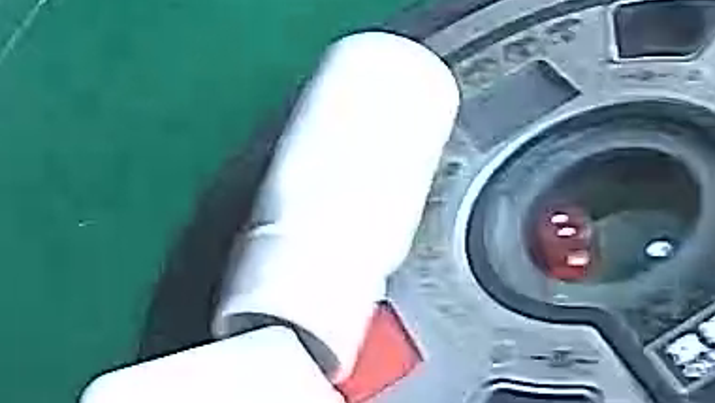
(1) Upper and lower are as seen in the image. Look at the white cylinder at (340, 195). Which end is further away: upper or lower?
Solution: upper
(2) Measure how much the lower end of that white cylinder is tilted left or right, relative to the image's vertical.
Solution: 23 degrees left
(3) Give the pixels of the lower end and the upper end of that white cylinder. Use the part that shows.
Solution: (274, 354) and (406, 36)
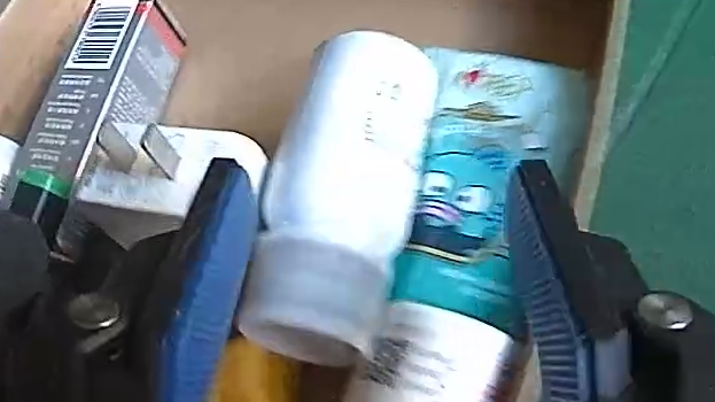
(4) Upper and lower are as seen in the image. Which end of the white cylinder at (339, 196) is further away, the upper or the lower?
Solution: upper
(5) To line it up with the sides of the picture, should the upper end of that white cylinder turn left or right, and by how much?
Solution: turn it 16 degrees left
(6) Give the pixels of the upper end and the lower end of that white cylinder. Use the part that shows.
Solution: (386, 34) and (293, 358)
